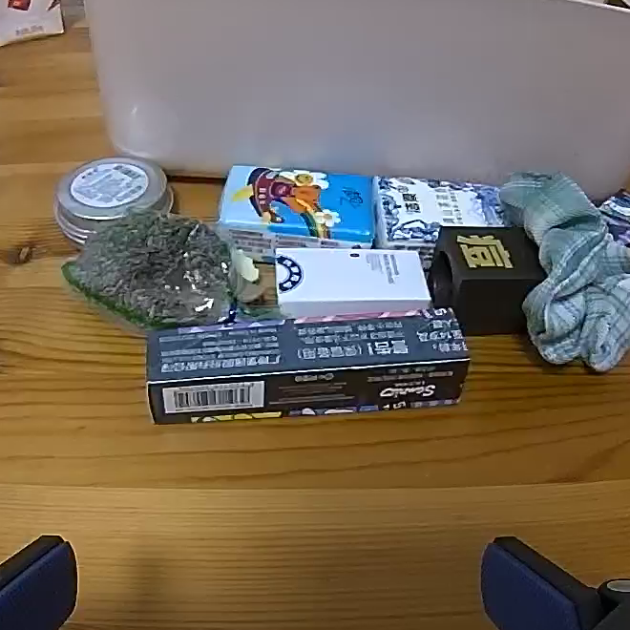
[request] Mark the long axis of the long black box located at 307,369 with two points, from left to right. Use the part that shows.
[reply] 146,383 and 468,355
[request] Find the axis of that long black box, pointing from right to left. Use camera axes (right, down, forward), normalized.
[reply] [-0.98, 0.07, -0.17]
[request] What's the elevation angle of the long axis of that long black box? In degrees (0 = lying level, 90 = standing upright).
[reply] 0 deg
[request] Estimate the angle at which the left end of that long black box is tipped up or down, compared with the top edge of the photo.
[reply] 5 deg down
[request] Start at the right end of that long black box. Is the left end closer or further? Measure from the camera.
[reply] Closer
